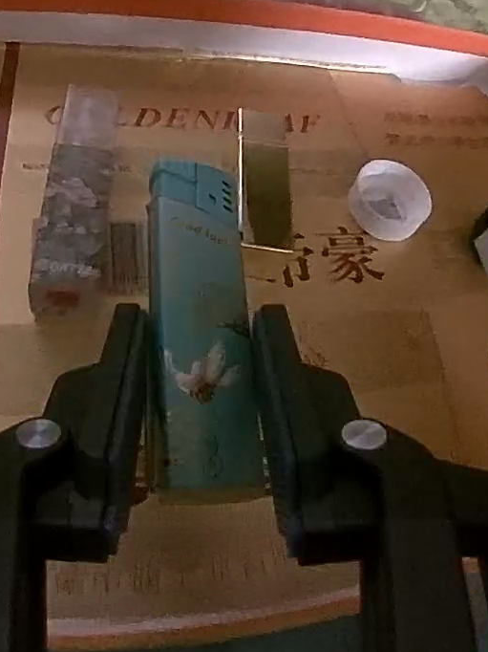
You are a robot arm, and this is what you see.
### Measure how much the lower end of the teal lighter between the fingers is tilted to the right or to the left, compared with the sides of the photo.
5 degrees right

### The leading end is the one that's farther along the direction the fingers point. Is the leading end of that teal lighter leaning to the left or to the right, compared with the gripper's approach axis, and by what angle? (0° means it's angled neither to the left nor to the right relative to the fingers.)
5 degrees left

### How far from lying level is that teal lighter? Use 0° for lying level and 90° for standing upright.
2 degrees

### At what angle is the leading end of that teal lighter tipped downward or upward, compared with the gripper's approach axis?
35 degrees up

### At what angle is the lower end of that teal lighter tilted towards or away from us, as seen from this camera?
26 degrees towards

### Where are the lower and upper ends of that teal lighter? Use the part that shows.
<213, 498> and <185, 157>

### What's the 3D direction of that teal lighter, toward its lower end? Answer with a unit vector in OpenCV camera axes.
(0.11, 0.91, -0.40)

